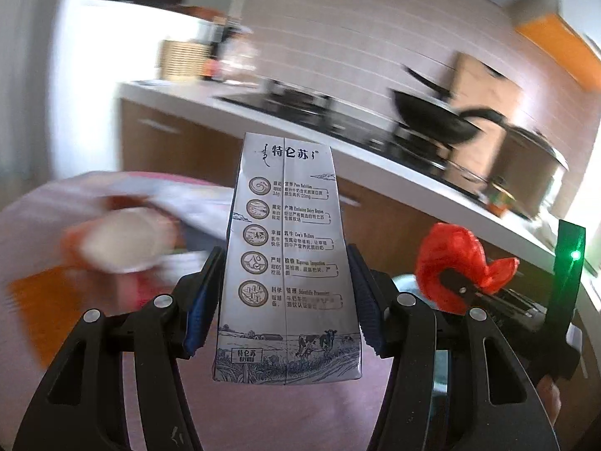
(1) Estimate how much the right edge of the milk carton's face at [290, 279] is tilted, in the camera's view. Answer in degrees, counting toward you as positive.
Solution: -10
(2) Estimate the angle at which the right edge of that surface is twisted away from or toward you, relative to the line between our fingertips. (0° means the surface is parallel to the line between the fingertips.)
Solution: away by 8 deg
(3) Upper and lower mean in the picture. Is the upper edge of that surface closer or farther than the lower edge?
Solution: farther
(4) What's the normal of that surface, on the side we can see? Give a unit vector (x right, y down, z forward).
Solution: [0.20, -0.49, -0.85]
